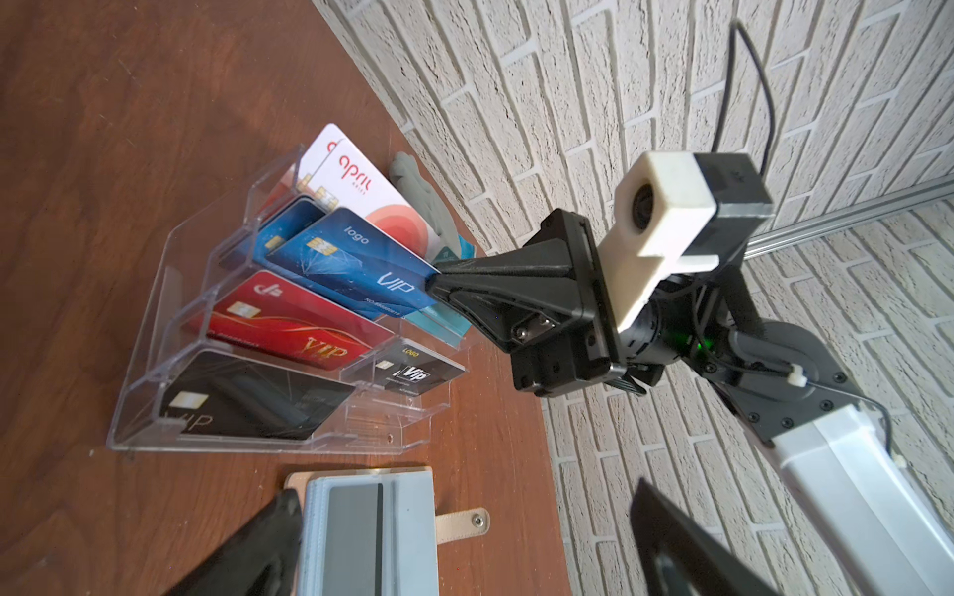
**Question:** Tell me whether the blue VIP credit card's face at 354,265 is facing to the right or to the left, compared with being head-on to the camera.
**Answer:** right

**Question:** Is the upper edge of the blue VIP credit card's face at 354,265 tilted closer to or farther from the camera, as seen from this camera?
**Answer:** closer

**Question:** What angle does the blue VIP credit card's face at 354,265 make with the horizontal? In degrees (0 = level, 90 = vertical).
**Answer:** 70°

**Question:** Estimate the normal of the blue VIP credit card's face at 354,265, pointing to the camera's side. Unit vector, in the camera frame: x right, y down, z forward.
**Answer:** x=0.40, y=0.72, z=-0.56

